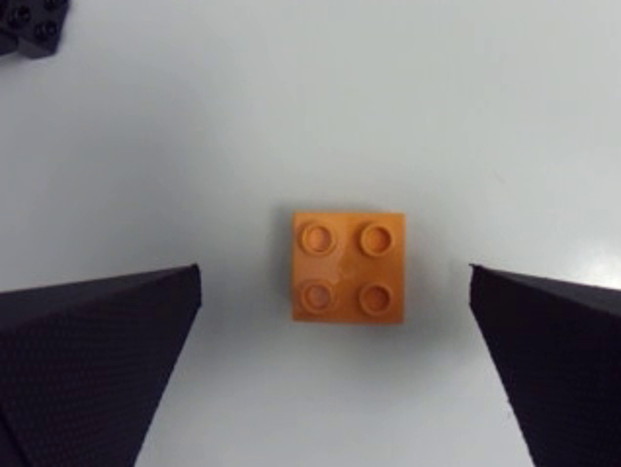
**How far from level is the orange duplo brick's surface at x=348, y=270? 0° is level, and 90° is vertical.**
1 degree

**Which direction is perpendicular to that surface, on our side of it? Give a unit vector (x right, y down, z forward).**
x=-0.18, y=-0.04, z=-0.98

